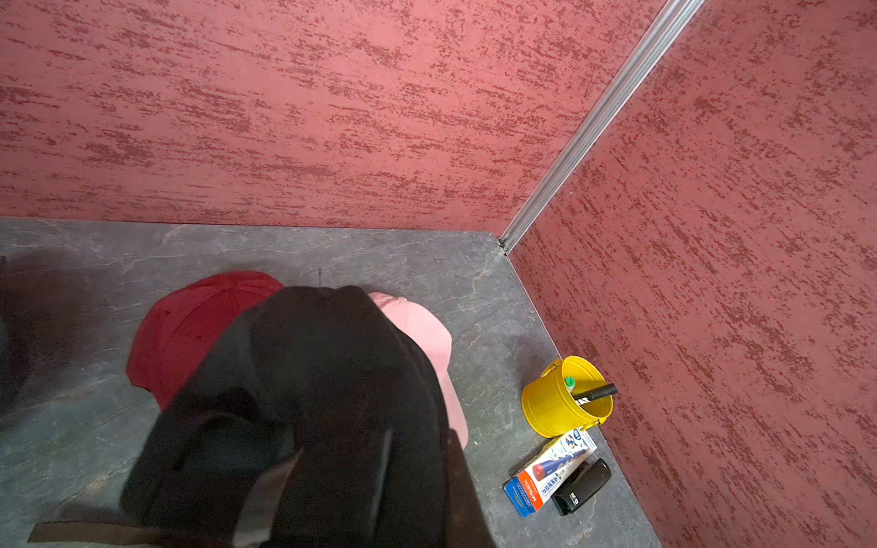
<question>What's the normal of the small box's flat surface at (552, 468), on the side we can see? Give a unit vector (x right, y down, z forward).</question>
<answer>x=0.40, y=-0.59, z=-0.70</answer>
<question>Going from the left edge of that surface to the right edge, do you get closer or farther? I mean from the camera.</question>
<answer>Farther.</answer>
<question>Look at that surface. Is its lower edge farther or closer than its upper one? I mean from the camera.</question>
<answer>Closer.</answer>
